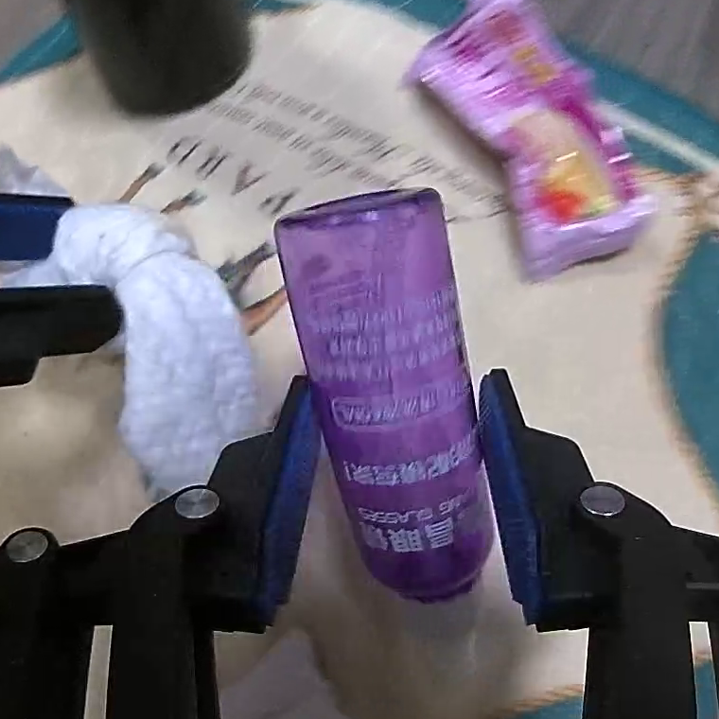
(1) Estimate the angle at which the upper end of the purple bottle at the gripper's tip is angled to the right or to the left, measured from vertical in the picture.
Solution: left by 11 degrees
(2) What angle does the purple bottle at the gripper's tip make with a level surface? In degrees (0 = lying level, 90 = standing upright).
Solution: 38 degrees
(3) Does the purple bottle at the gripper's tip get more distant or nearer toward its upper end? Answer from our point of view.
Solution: nearer
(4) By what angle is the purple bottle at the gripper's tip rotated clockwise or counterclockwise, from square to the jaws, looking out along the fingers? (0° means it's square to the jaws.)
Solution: CCW by 10 degrees
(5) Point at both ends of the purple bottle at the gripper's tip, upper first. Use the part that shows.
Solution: <357, 195> and <434, 600>
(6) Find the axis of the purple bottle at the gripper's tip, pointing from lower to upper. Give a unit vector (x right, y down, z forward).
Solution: [-0.18, -0.93, -0.31]
